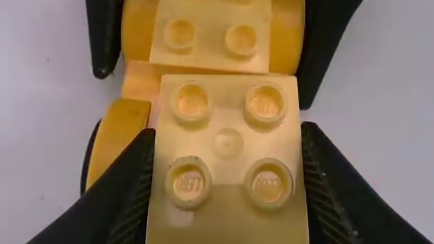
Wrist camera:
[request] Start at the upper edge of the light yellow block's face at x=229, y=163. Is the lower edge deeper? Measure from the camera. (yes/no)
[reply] no
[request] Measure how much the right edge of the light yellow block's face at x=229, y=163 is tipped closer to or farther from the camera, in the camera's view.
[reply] 1 degree farther
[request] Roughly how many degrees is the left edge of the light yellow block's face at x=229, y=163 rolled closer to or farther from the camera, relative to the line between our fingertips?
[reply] 1 degree closer
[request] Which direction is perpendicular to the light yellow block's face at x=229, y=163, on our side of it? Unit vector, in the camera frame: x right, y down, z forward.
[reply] (0.00, -0.25, -0.97)
